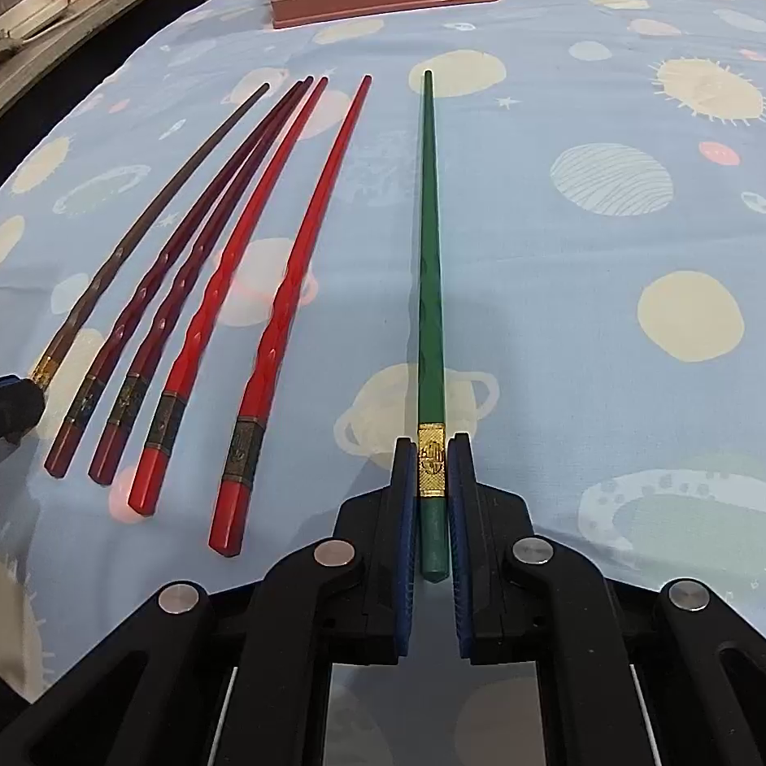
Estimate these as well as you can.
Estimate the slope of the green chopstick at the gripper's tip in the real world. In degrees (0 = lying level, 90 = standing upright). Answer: 2°.
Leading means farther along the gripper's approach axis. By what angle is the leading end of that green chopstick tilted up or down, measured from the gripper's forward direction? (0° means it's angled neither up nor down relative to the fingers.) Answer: Up by 38°.
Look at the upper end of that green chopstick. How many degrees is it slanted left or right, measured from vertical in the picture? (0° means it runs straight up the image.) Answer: Left by 1°.
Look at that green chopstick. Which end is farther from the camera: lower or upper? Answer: The upper end.
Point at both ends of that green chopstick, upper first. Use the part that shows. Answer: (428, 70) and (433, 581)
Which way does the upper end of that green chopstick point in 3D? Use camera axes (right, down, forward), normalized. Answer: x=0.04, y=-0.86, z=0.51
